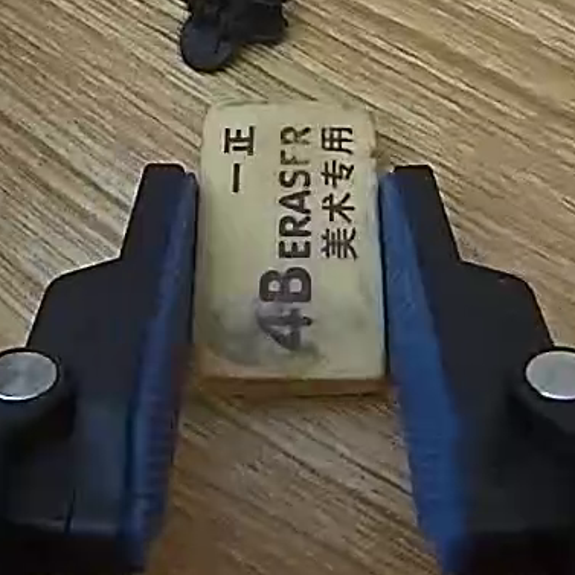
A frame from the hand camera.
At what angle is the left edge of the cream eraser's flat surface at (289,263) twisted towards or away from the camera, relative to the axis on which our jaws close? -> away from the camera by 2°
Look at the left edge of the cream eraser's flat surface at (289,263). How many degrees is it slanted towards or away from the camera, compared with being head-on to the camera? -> away from the camera by 1°
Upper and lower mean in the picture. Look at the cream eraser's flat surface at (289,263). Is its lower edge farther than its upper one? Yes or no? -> no
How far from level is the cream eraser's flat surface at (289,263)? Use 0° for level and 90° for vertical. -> 3°
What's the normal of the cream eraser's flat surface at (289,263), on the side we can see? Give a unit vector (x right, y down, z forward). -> x=-0.01, y=-0.29, z=-0.96
